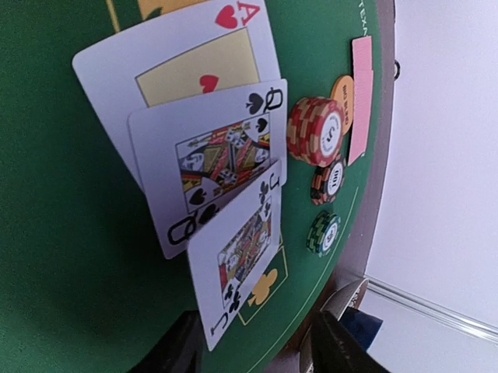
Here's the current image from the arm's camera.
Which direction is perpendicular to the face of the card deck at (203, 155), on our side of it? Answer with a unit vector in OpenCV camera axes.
x=0.74, y=0.29, z=-0.61

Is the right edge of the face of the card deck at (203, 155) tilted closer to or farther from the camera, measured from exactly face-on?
farther

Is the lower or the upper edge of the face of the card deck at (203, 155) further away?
lower

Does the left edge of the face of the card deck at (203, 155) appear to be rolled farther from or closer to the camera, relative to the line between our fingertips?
closer

